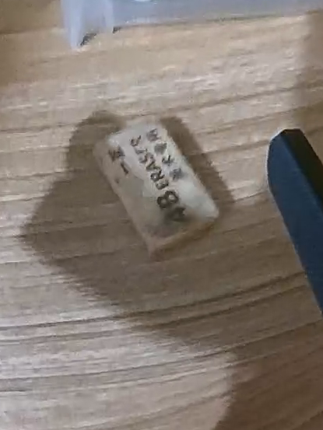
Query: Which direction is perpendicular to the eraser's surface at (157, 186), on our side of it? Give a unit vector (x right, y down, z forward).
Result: x=0.07, y=-0.29, z=-0.95
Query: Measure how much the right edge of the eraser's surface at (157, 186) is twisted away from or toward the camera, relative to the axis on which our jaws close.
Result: 0°
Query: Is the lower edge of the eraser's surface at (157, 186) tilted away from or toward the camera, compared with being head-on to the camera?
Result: toward
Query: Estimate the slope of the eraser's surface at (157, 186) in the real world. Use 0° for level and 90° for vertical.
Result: 1°
